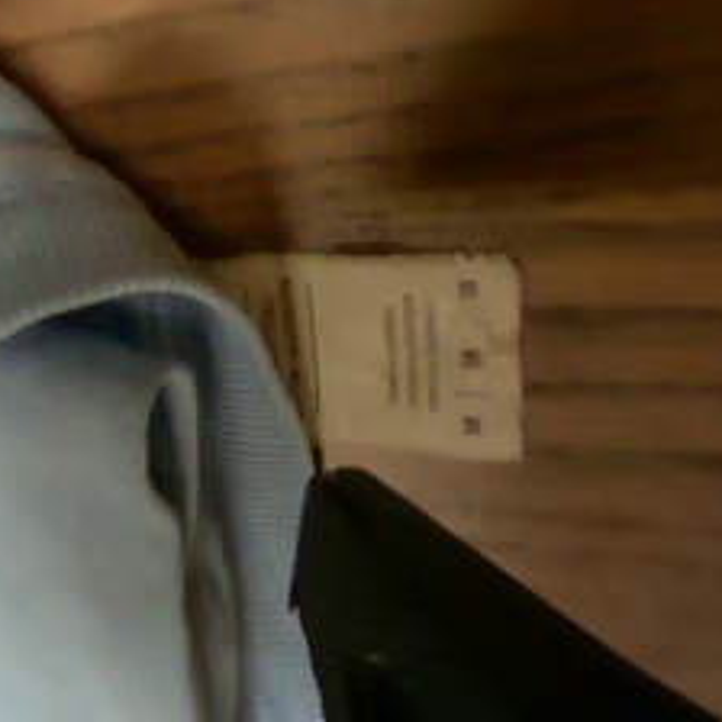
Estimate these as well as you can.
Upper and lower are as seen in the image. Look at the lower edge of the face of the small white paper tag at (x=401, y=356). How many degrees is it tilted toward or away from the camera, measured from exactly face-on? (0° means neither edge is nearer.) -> Away from the camera by 30 degrees
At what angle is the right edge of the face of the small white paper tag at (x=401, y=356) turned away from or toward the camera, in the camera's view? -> Toward the camera by 4 degrees
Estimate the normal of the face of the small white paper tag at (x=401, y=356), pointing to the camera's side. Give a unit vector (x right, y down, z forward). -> [-0.09, 0.50, -0.86]
